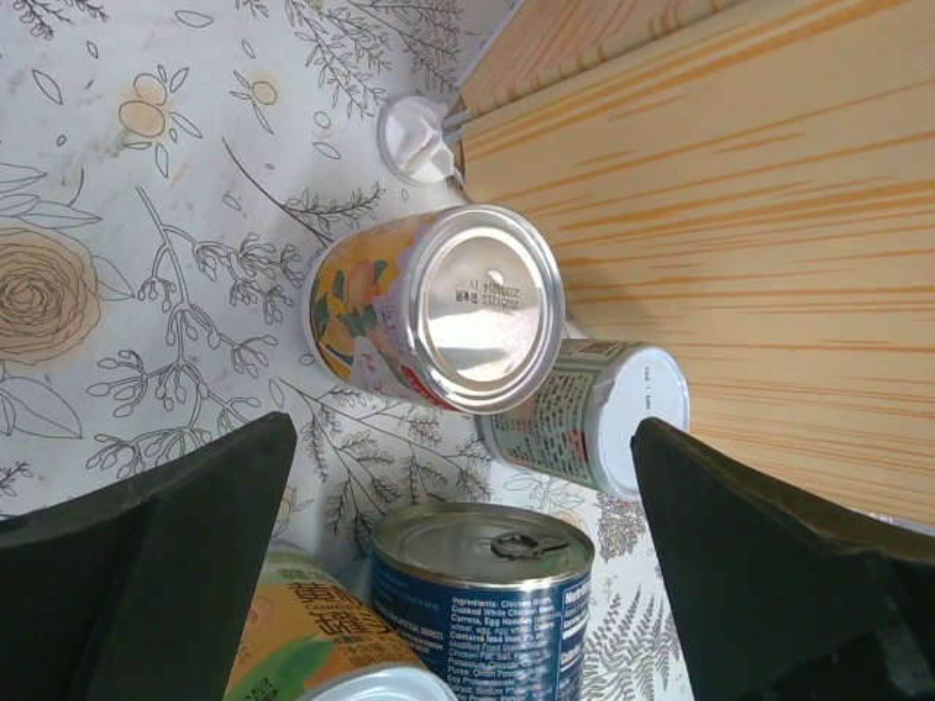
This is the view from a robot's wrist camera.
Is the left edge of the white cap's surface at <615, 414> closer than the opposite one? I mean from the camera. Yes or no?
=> Yes
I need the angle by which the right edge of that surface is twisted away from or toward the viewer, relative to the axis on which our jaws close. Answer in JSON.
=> {"direction": "away", "degrees": 38}
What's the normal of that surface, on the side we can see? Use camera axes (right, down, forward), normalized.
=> (0.62, 0.04, -0.79)
